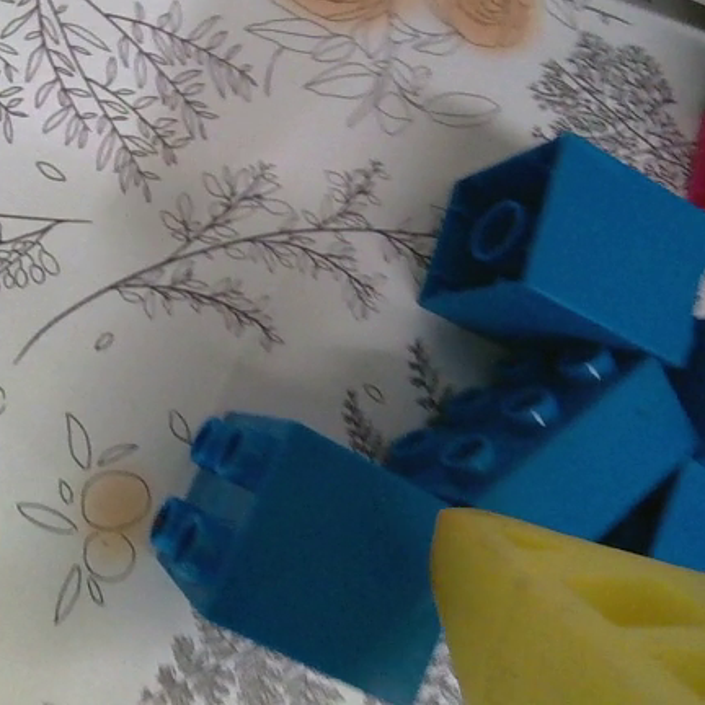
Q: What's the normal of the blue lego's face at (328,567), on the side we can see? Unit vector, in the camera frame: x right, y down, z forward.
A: [0.46, -0.04, -0.89]
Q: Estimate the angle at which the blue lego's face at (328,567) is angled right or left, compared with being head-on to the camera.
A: 26 deg right
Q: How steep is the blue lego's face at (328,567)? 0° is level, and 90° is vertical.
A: 2 deg
